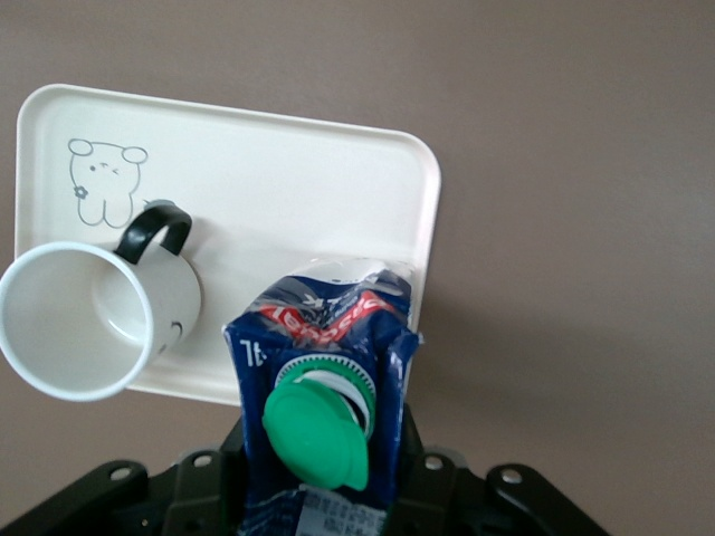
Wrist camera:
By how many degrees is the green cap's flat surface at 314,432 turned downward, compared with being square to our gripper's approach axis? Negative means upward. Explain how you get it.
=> Normal (right, down, forward): (-0.31, 0.18, -0.93)
Fingers: (0.00, -0.11, 0.99)
Result: 4
